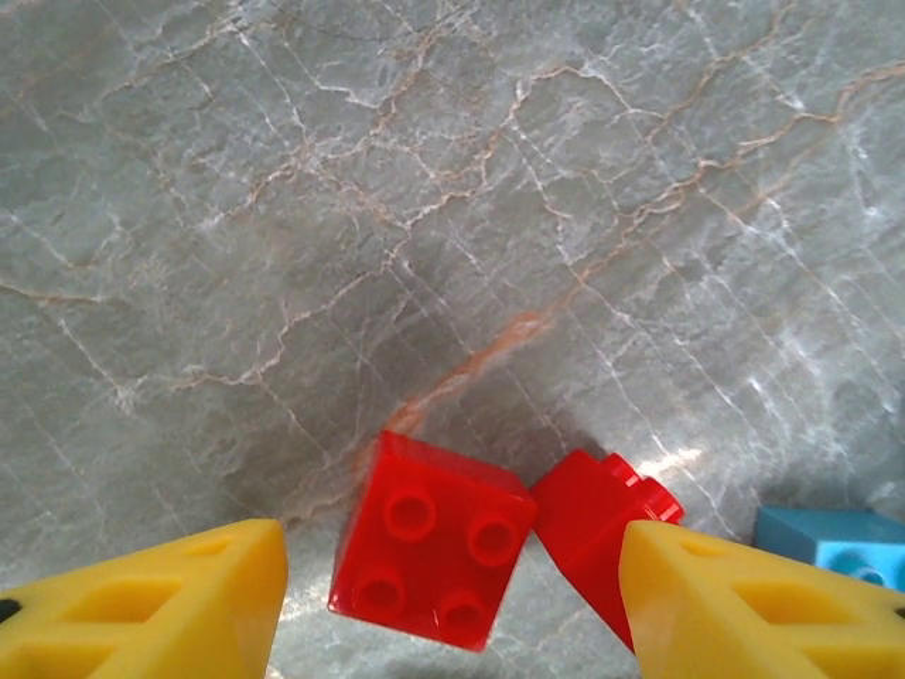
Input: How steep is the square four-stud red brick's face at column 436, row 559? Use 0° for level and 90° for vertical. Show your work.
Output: Normal (right, down, forward): [0.03, 0.00, -1.00]
Up: [0.13, 0.08, -0.99]
Result: 8 degrees
